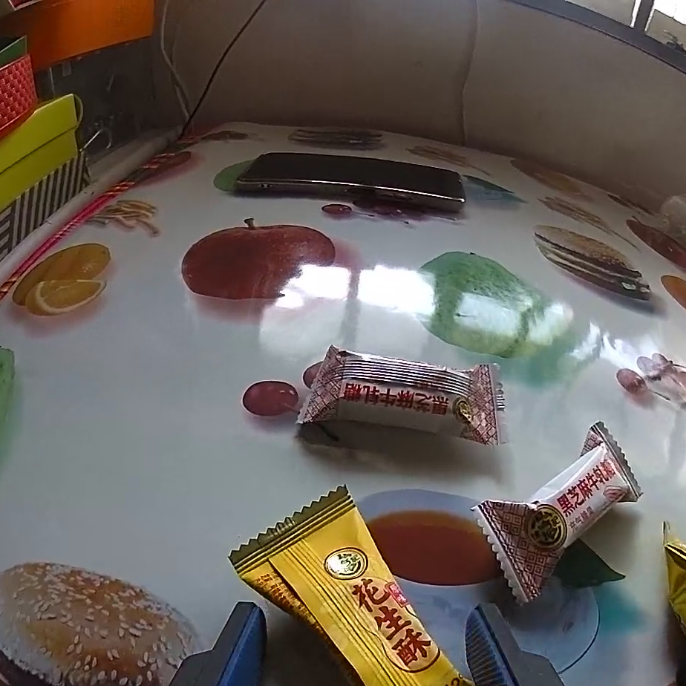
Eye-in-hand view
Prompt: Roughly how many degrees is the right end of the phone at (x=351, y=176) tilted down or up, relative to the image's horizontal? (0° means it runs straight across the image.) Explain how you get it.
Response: Ends: right (x=466, y=193); left (x=236, y=172)
Result: down by 5°

